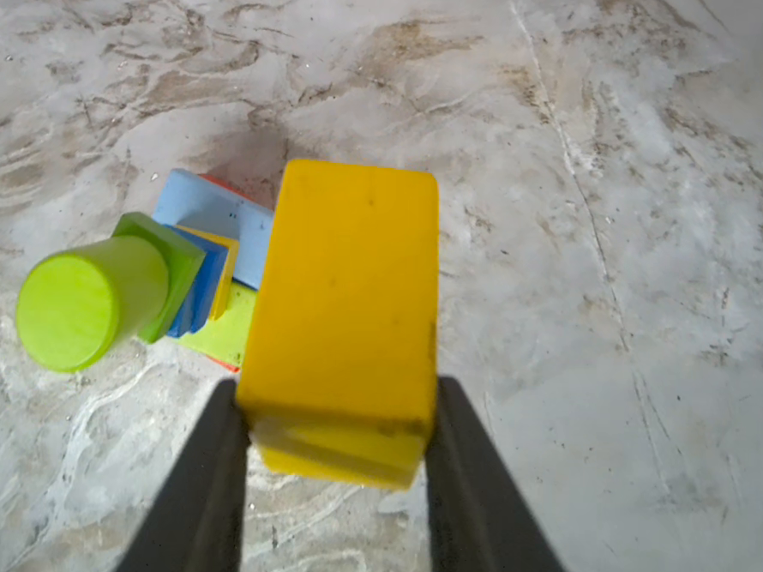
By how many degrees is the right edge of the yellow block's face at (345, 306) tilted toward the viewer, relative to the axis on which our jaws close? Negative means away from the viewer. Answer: 2
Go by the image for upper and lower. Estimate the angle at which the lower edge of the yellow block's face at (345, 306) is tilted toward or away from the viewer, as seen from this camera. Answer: 21° toward
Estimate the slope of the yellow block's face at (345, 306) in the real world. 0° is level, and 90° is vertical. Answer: 33°
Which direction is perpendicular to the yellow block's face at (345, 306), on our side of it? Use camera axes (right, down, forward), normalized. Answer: [0.03, -0.38, -0.93]
